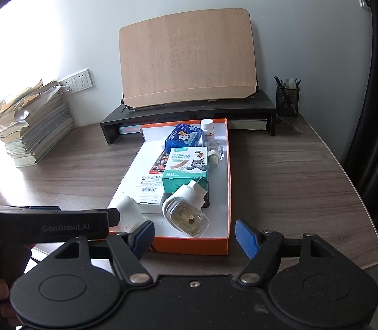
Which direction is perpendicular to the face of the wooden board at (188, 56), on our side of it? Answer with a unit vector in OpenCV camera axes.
(-0.18, 0.37, -0.91)
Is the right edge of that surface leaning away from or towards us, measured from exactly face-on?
Towards
